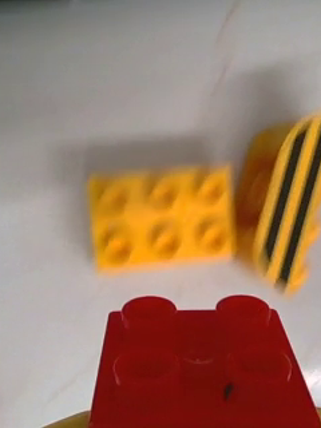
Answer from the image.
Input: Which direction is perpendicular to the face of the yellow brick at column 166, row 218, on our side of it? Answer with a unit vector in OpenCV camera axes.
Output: (0.19, 0.10, -0.98)
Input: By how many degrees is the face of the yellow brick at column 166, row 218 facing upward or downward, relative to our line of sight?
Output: down by 6°
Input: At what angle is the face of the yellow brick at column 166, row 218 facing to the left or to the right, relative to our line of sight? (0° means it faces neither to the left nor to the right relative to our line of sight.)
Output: right by 11°
